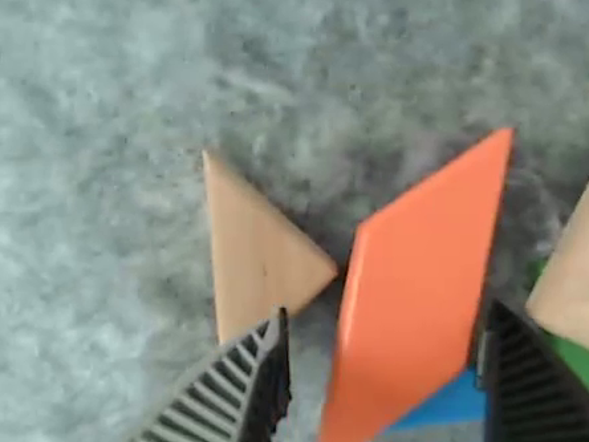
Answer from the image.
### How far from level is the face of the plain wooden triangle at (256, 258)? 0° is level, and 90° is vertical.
3 degrees

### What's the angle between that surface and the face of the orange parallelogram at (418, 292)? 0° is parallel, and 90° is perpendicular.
3 degrees

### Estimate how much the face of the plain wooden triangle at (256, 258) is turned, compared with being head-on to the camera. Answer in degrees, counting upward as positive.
-14

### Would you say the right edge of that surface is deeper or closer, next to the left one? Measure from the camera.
Closer

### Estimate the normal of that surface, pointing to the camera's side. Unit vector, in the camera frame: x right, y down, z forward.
(-0.12, 0.17, -0.98)

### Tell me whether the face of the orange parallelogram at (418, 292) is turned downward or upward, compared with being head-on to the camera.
Downward

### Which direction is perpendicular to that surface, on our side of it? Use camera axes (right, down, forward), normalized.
(-0.08, 0.13, -0.99)

